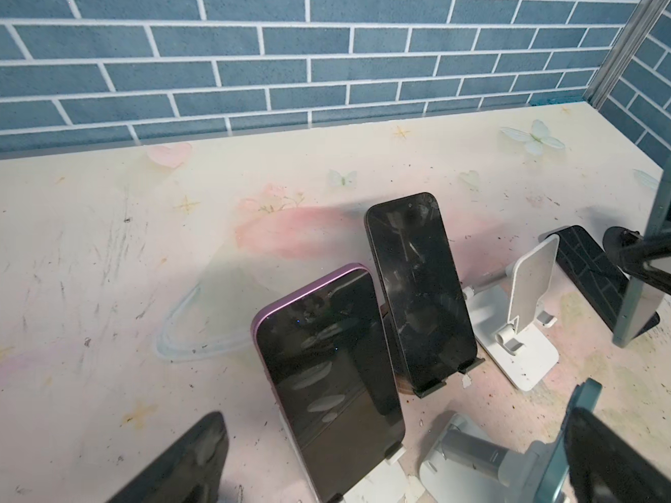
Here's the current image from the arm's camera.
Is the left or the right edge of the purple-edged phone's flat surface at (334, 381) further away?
Right.
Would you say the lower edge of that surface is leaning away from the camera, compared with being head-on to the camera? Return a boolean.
True
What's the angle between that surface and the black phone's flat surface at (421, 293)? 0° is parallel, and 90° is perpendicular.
26 degrees.
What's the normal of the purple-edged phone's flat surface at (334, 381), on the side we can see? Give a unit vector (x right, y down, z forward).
(0.43, 0.30, -0.85)
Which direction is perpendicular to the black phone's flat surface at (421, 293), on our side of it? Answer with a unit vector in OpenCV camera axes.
(0.22, -0.07, -0.97)
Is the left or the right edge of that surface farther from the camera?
Right.
